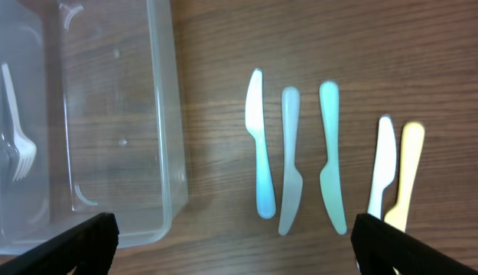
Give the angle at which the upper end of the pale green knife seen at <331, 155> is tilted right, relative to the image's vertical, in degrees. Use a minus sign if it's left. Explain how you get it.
Ends: upper <329, 81>; lower <333, 233>
Result: -1
